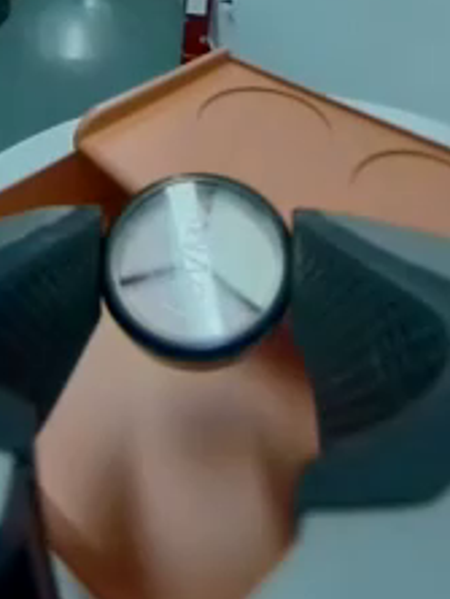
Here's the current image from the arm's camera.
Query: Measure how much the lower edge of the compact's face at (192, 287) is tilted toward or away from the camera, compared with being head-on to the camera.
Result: 1° toward
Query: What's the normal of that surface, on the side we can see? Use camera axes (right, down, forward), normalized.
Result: (0.19, 0.00, -0.98)
